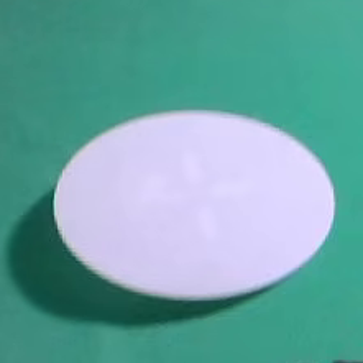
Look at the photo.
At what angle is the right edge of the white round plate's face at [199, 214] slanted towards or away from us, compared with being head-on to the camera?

Towards us by 3 degrees.

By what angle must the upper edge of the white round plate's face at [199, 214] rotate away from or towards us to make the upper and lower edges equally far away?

Turn it towards us by 47 degrees.

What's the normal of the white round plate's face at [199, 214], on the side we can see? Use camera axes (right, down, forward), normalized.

(-0.05, -0.76, -0.65)

